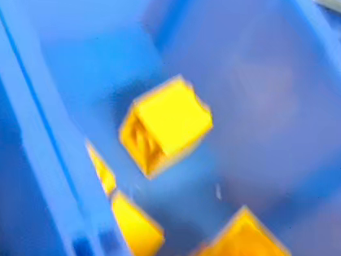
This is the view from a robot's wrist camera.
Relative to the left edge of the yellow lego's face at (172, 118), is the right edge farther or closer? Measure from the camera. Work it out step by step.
Normal (right, down, forward): (0.37, -0.45, -0.81)
Result: farther
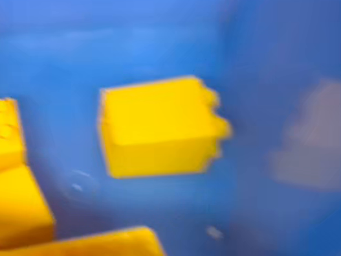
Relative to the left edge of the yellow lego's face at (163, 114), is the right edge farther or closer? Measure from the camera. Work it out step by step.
Normal (right, down, forward): (0.17, -0.49, -0.85)
Result: farther
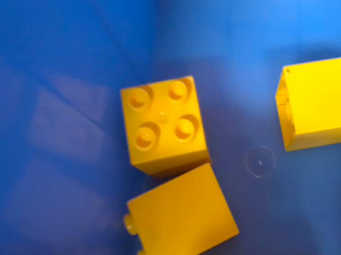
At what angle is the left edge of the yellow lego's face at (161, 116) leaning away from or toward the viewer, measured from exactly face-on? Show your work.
Normal (right, down, forward): (-0.13, -0.17, -0.98)
Result: 9° away
